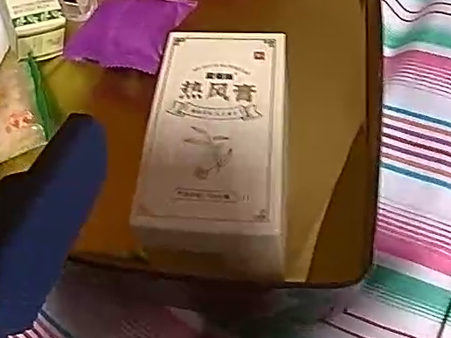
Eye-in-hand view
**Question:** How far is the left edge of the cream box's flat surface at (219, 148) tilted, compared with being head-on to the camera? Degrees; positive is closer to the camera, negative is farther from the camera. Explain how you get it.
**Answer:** Normal (right, down, forward): (-0.08, -0.52, -0.85)
Result: -6

